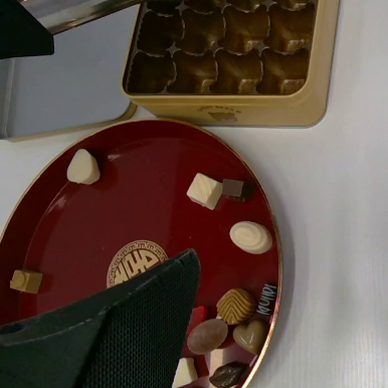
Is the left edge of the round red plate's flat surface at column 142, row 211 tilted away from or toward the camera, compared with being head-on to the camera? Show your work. Normal (right, down, forward): [-0.51, -0.25, -0.82]
Result: Away
